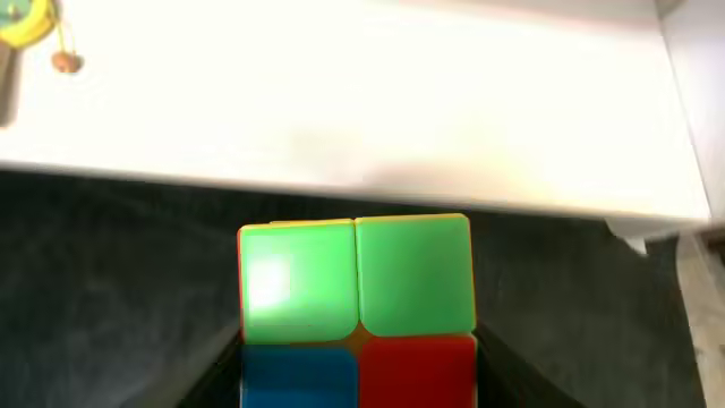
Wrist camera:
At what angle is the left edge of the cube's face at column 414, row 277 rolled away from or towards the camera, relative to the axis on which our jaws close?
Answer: towards by 2 degrees
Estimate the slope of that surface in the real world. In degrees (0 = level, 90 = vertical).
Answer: 10 degrees
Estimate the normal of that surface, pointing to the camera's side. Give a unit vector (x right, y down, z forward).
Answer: (0.04, -0.18, -0.98)
